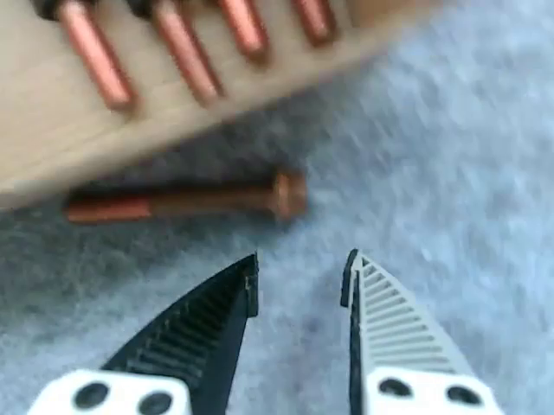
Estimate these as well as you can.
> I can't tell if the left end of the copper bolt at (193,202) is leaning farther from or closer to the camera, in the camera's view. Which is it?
farther from the camera
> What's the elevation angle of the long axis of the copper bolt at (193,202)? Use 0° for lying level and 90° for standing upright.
5 degrees
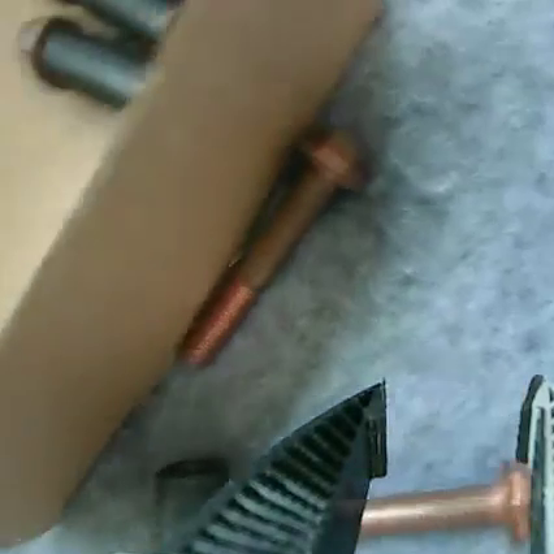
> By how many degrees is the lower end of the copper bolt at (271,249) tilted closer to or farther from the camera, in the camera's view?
18 degrees farther from the camera
